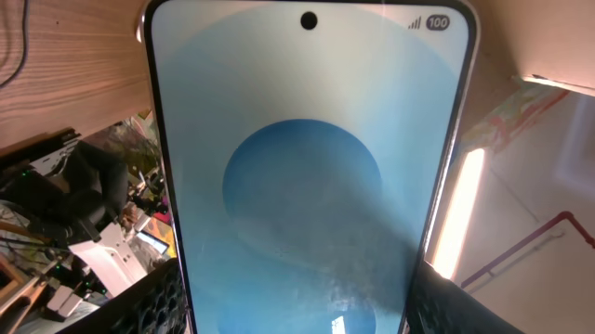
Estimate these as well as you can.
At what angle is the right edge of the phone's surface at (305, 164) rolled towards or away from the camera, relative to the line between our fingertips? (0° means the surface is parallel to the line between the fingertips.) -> 1° towards.
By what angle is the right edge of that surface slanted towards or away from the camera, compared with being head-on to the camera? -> 0°.
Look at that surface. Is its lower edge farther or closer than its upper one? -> Farther.
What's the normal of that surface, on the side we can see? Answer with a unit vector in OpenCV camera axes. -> (-0.02, 0.36, -0.93)
